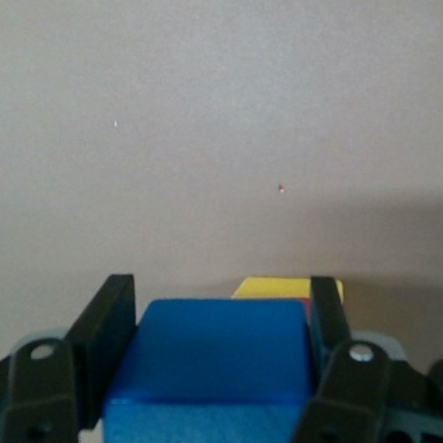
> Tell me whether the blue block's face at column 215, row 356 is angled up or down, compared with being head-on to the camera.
Up
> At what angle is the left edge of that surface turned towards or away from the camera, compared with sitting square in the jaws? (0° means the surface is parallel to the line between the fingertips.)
Towards by 1 degree
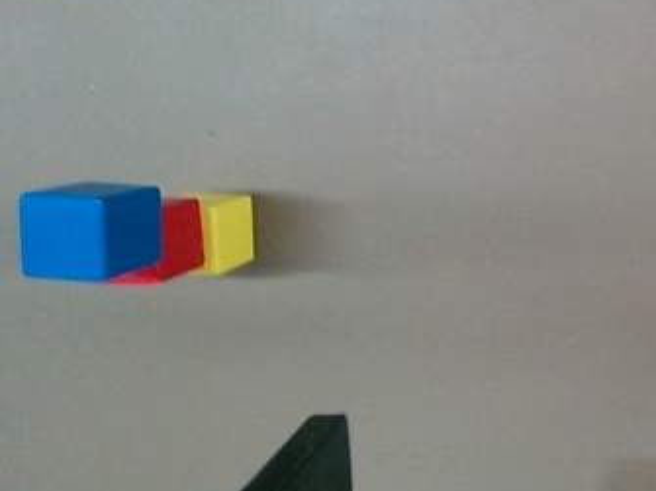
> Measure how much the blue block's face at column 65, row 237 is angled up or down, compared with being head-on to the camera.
Down by 14 degrees
